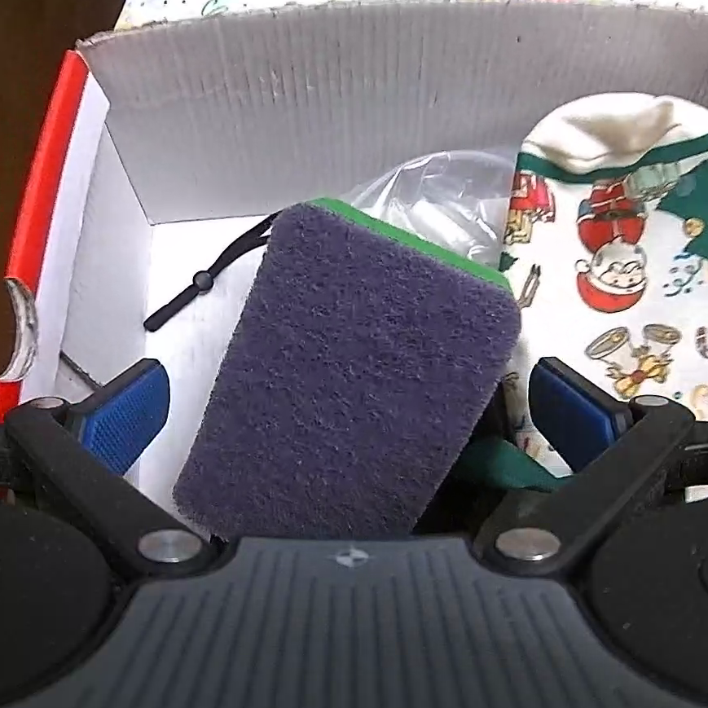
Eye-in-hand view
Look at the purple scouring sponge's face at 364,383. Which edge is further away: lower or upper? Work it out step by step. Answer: Normal (right, down, forward): (-0.19, 0.11, -0.98)
Result: The lower edge
